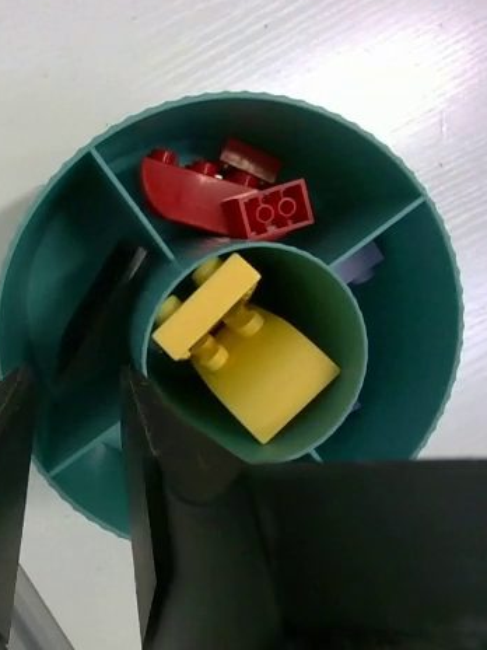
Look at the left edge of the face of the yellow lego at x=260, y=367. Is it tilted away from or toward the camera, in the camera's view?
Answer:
Away
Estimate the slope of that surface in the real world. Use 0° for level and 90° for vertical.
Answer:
33°
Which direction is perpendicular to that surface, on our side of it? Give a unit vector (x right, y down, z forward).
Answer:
x=-0.22, y=-0.12, z=-0.97
